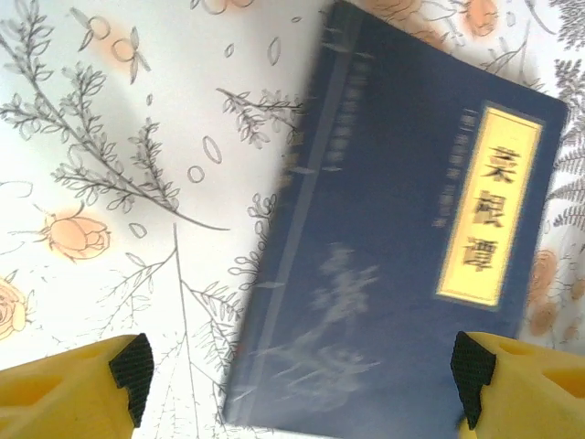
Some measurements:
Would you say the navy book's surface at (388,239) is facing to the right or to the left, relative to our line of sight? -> to the right
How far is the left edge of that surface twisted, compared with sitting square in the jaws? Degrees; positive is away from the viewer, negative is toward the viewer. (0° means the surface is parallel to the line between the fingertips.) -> -12
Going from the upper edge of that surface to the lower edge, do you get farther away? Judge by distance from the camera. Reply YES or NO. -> YES
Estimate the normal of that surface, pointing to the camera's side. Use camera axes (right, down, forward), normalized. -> x=0.20, y=0.13, z=-0.97
